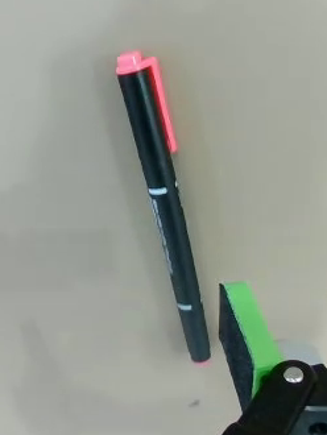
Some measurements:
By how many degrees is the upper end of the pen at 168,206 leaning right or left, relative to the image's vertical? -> left by 12 degrees
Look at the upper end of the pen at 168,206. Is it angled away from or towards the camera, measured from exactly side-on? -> towards the camera
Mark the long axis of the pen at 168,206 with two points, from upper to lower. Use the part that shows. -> 131,51 and 200,362
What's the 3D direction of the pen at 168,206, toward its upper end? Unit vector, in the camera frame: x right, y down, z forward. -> [-0.20, -0.87, -0.45]
